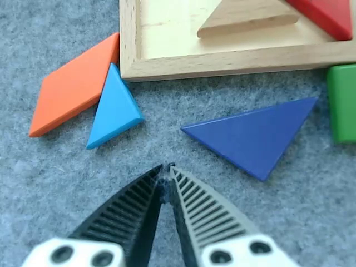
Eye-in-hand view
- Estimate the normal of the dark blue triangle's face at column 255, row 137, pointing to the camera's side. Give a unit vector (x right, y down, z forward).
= (-0.17, -0.07, -0.98)
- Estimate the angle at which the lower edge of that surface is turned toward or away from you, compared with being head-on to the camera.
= Toward me by 3°.
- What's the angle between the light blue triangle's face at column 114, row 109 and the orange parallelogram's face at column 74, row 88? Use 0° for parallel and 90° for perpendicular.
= 1°.
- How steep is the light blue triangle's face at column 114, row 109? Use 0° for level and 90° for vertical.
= 1°.
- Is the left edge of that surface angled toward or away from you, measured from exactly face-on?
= Away from me.
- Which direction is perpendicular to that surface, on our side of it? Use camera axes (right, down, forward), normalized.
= (-0.17, -0.07, -0.98)
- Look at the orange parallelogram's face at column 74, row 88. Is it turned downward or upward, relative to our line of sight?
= Upward.
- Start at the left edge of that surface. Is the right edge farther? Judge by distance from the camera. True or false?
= False.
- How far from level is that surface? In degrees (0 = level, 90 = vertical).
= 1°.
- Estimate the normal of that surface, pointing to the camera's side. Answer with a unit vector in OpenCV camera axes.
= (-0.18, -0.07, -0.98)
